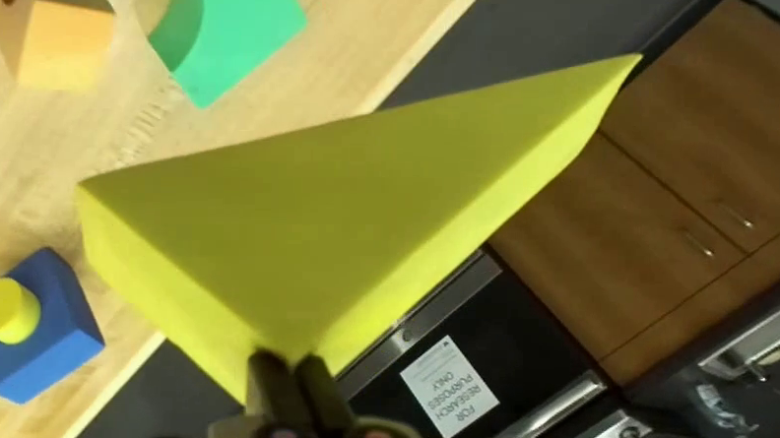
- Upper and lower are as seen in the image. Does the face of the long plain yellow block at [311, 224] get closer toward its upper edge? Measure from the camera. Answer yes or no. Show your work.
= Normal (right, down, forward): (0.21, -0.78, -0.59)
Result: No.
